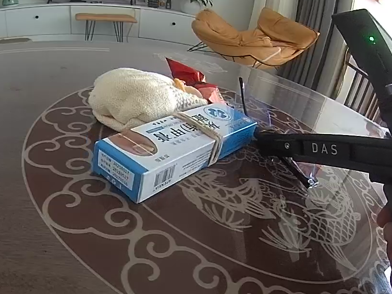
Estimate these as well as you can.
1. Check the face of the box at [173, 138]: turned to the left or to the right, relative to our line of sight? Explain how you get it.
Normal (right, down, forward): x=0.28, y=-0.81, z=-0.52
Result: to the right
